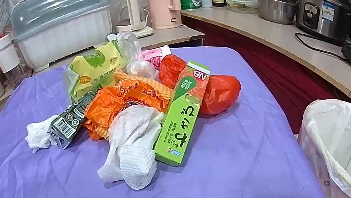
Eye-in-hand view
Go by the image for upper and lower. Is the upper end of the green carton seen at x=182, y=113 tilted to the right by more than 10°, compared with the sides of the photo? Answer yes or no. Yes.
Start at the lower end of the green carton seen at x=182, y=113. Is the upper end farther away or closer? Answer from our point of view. Farther away.
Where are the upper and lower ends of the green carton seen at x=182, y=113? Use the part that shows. x=199, y=63 and x=164, y=162
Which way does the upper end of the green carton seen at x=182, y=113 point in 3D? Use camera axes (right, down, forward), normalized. (0.31, -0.81, 0.51)
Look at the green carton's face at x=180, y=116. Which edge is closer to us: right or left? The left edge.
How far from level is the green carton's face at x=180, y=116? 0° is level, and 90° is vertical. 32°.
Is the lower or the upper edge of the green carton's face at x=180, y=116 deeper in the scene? The upper edge.
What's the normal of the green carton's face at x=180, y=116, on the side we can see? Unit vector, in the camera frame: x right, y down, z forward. (0.24, -0.45, -0.86)
